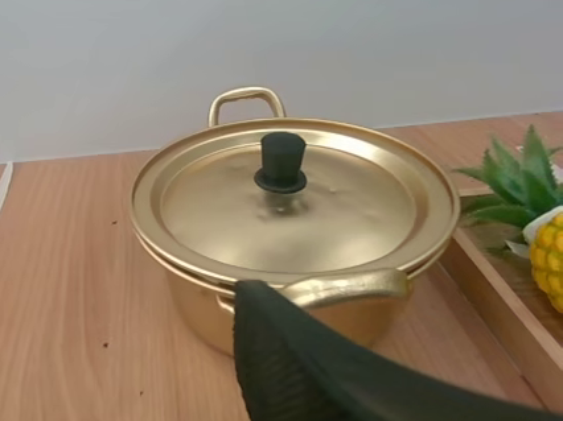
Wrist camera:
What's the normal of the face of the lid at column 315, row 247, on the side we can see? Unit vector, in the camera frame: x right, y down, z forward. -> x=0.00, y=-0.84, z=-0.55
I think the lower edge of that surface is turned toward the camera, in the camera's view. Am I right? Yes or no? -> Yes.
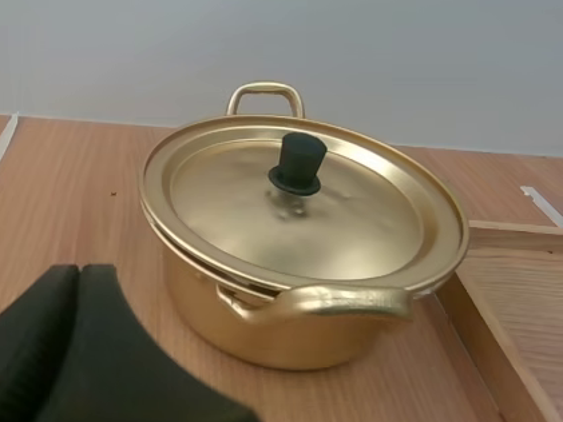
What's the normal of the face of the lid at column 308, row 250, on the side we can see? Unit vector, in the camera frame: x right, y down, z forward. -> x=0.16, y=-0.82, z=-0.54
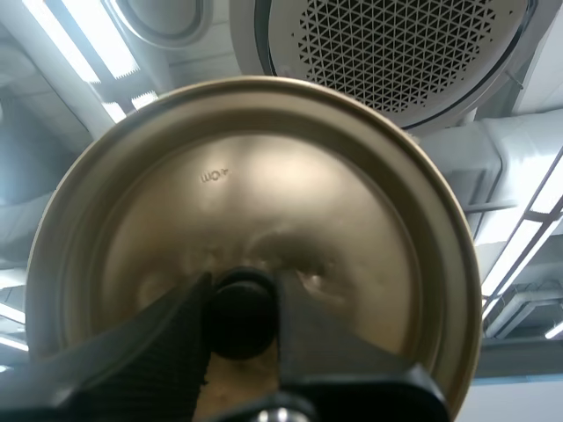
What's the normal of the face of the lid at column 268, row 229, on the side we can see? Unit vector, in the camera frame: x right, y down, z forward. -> x=-0.05, y=-0.04, z=-1.00
